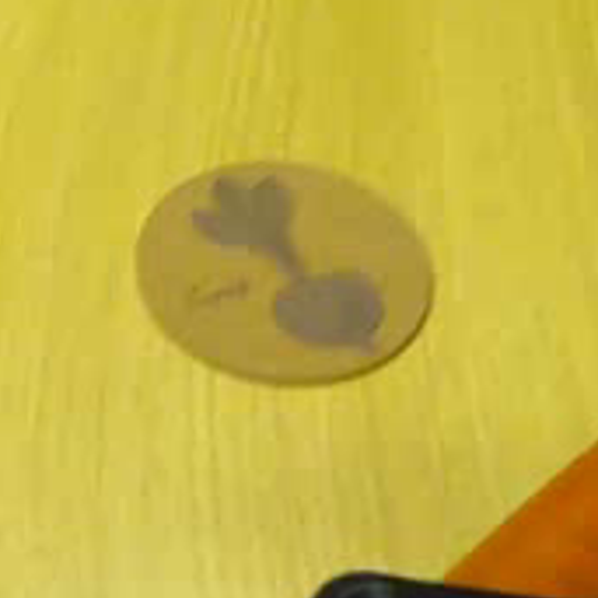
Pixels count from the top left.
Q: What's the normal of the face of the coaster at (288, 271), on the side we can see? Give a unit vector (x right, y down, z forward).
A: [-0.02, -0.54, -0.84]
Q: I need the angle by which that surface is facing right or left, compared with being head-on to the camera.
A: Left by 2 deg.
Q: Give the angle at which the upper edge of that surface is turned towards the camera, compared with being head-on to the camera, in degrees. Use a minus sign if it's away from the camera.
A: -34
